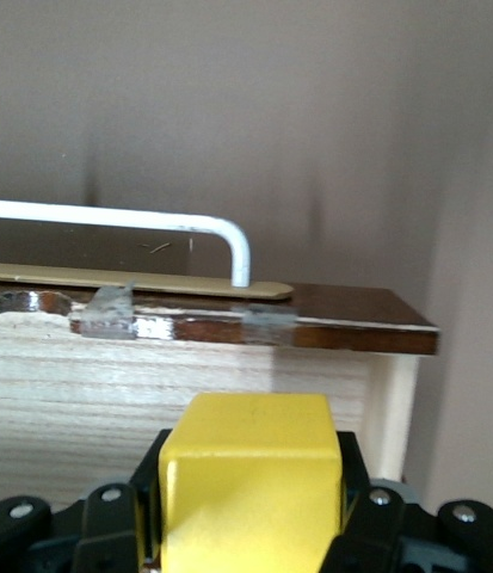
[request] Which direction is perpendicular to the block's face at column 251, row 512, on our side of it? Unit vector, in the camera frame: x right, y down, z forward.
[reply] (-0.08, 0.08, -0.99)
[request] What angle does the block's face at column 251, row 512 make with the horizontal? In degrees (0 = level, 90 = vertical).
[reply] 9°
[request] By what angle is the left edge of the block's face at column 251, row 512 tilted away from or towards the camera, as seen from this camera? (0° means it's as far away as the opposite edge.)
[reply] away from the camera by 4°
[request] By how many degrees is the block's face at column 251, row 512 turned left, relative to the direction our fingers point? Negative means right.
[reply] 0
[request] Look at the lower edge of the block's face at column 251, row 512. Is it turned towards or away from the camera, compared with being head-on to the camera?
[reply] away from the camera
